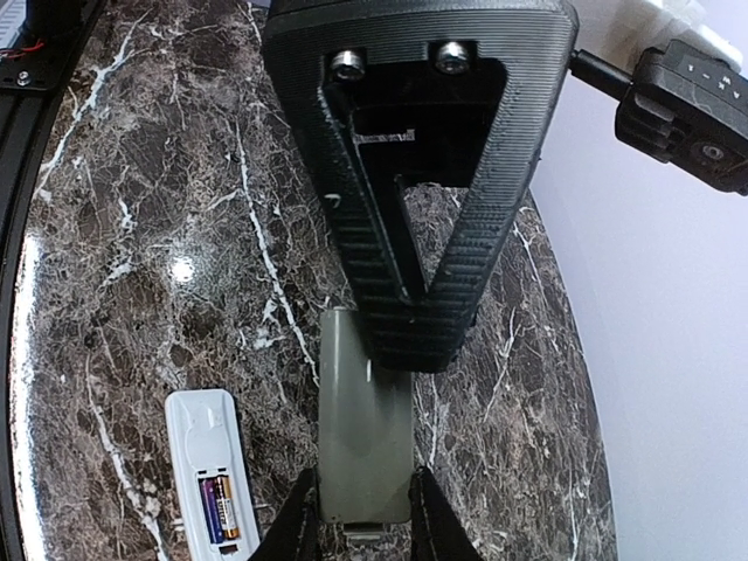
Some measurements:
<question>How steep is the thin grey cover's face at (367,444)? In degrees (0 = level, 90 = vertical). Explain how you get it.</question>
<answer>Normal (right, down, forward): [0.09, -0.21, -0.97]
Up: [0.55, -0.37, -0.75]
Result: 31°</answer>
